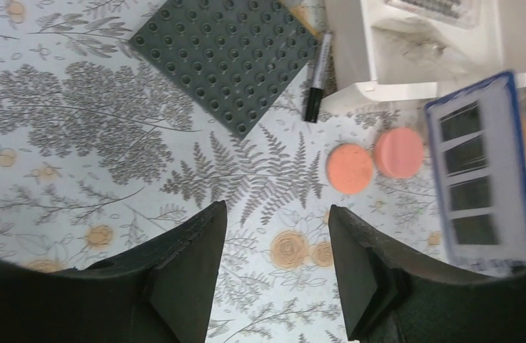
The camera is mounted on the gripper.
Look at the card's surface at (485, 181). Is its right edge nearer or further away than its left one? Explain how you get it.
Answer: Normal (right, down, forward): x=-0.97, y=0.11, z=-0.22
Result: Nearer.
